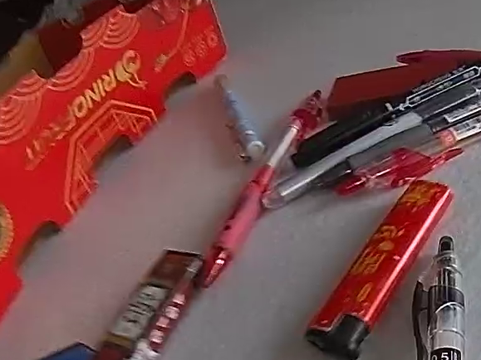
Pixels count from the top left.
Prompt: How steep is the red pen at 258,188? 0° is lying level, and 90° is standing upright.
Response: 1°.

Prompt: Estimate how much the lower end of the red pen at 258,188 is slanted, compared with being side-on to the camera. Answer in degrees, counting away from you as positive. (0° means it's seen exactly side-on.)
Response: -45

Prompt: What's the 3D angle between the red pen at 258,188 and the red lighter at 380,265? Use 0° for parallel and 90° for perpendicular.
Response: 16°.

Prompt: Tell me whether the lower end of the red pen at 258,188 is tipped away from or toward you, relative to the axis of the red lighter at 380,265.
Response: Toward.

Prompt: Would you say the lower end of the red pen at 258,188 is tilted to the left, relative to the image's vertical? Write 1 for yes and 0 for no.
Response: 1

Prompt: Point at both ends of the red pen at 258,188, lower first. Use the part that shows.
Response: 201,288 and 321,92

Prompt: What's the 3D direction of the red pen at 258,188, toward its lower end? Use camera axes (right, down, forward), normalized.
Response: [-0.40, 0.62, -0.68]

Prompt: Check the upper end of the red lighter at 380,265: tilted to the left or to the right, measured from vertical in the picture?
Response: Right.

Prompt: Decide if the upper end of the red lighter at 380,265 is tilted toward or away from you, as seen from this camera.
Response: Away.

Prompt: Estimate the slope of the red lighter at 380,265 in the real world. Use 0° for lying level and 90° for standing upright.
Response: 1°.

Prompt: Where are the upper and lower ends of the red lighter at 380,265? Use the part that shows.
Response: 439,181 and 324,352

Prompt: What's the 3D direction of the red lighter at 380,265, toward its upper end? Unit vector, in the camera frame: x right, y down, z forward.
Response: [0.61, -0.62, 0.50]

